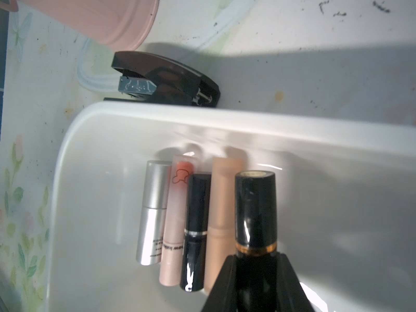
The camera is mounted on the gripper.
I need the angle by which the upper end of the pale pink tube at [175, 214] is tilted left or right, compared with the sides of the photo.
6° right
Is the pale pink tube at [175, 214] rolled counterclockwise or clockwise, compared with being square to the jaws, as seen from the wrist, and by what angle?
8° clockwise
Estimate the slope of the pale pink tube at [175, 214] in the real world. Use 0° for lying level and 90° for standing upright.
0°
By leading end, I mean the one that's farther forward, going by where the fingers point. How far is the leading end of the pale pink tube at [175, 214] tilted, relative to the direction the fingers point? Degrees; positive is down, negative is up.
-66
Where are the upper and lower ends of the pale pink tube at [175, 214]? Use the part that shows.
[182, 154] and [168, 286]
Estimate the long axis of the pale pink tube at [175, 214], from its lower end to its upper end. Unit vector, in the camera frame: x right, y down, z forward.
(0.12, -0.99, -0.05)
